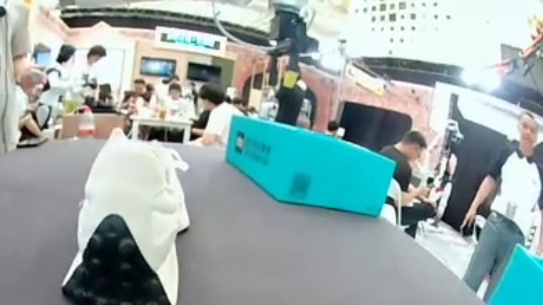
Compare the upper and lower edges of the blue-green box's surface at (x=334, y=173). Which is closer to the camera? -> the upper edge
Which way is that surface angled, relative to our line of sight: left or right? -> right
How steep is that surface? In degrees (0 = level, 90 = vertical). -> 90 degrees
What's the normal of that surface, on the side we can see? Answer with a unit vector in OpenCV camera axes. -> (0.42, 0.20, -0.88)
